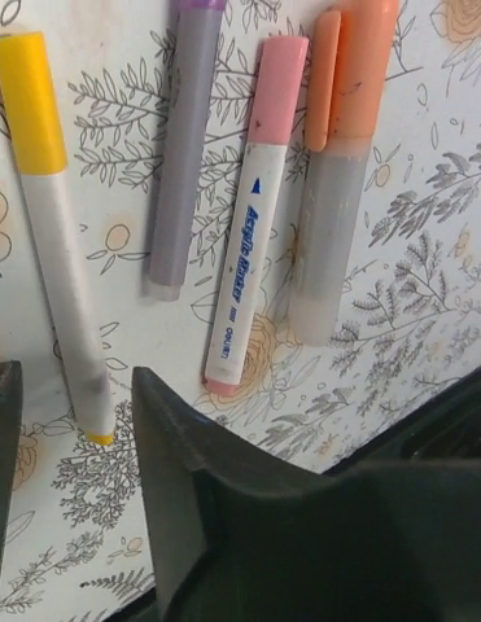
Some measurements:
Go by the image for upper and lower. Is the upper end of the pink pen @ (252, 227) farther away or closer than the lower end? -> closer
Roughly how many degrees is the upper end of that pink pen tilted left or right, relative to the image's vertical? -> right by 11 degrees
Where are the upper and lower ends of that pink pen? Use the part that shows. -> (289, 36) and (218, 394)
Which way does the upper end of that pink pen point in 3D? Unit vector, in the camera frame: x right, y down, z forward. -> [0.18, -0.92, -0.34]
